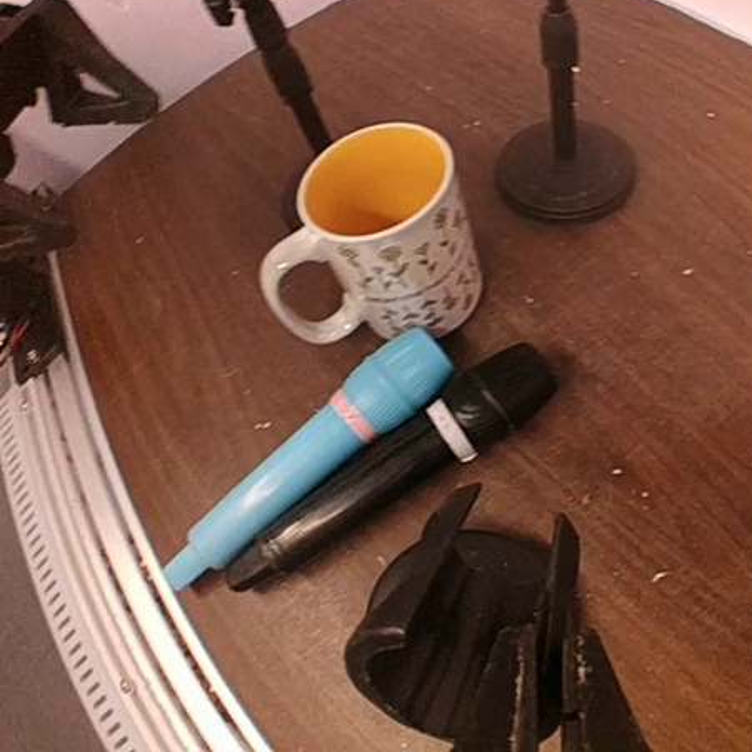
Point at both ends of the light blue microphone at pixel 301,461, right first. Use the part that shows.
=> 438,344 and 168,583
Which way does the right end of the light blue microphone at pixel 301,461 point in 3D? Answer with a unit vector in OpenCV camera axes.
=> [0.76, -0.64, -0.06]
